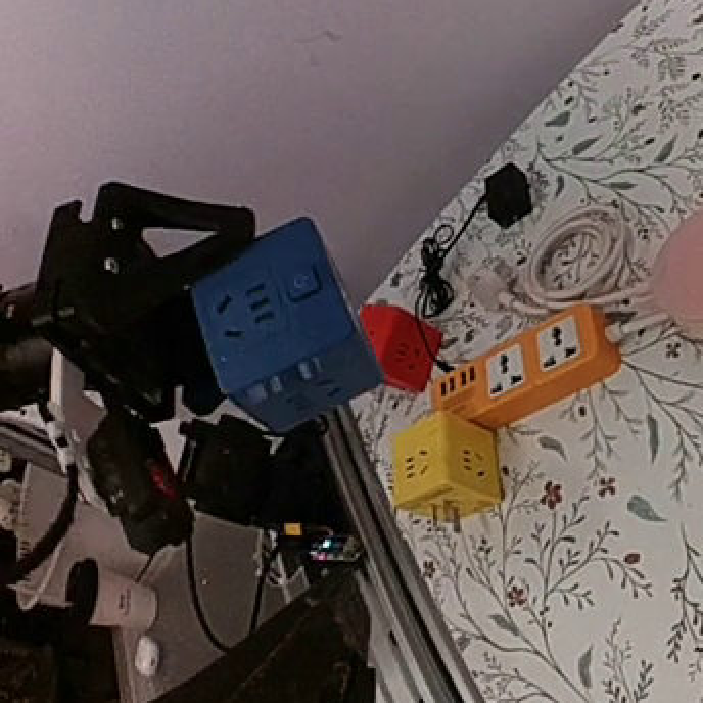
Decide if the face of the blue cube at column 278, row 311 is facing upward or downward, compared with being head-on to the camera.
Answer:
up
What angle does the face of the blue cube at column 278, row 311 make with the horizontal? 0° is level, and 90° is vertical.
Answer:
44 degrees
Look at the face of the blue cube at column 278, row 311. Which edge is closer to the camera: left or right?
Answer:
right
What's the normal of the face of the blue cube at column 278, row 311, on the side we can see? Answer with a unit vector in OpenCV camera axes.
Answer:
(-0.15, -0.29, -0.95)
